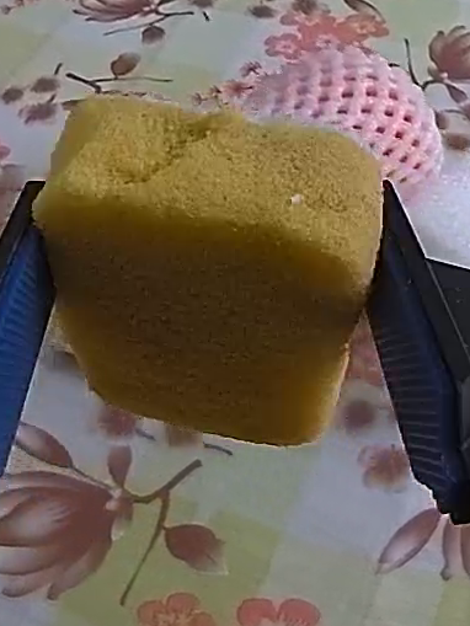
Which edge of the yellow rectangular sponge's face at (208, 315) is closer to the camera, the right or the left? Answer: Right
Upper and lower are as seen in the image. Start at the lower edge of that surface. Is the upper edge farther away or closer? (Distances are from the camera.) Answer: Closer
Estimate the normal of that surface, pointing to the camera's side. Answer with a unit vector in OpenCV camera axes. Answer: (-0.20, 0.81, -0.55)
